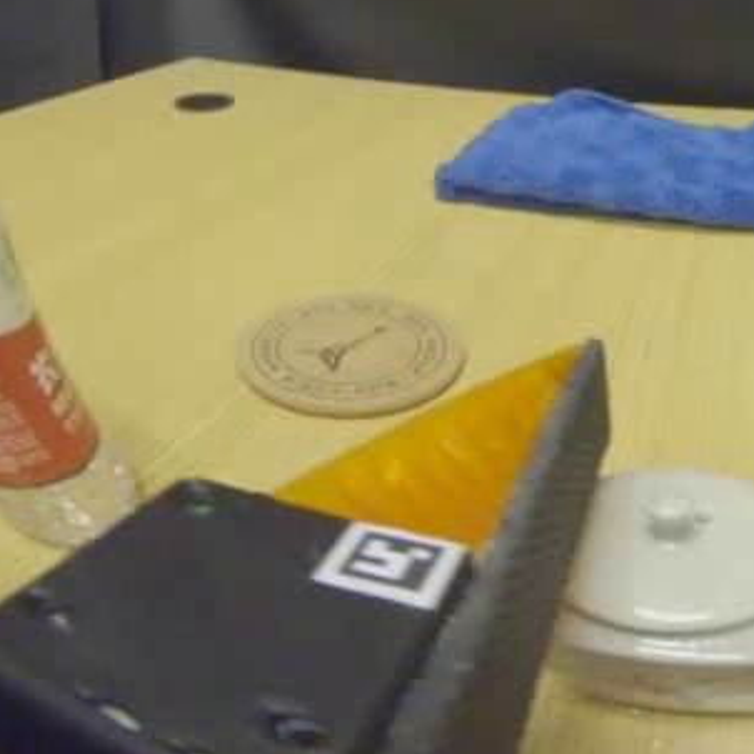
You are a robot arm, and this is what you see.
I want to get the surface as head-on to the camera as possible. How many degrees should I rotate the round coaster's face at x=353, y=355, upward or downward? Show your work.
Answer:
Normal (right, down, forward): x=-0.13, y=-0.80, z=-0.58
Result: Turn it down by 56°.
